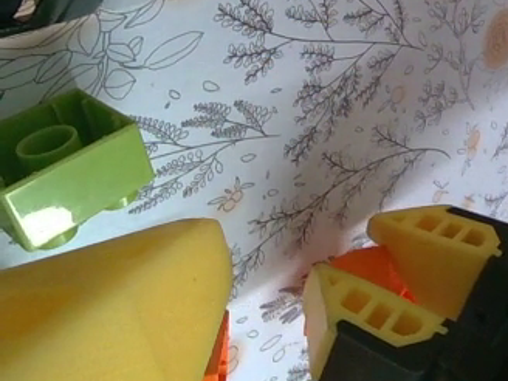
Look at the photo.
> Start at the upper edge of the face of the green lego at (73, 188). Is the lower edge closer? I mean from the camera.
No
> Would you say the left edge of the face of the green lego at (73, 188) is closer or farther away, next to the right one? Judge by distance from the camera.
Closer
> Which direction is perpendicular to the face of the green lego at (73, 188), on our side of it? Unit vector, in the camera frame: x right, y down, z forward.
(0.61, 0.41, -0.68)
